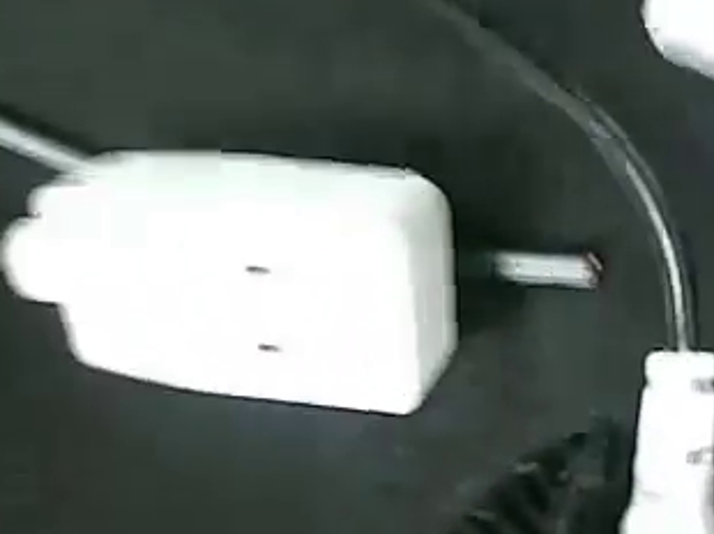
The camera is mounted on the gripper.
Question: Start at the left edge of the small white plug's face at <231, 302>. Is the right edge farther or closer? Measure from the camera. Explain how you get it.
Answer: Normal (right, down, forward): [-0.34, 0.35, -0.87]
Result: closer

